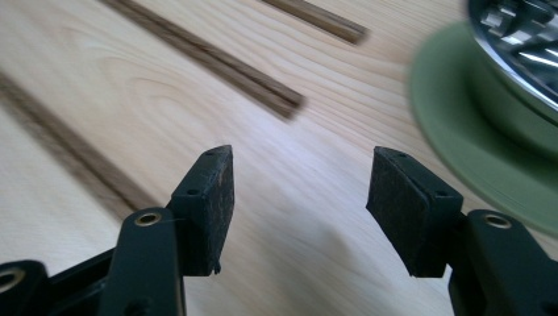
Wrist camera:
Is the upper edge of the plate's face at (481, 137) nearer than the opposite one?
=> No.
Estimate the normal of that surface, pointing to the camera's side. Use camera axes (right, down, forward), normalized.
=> (-0.03, -0.50, -0.87)
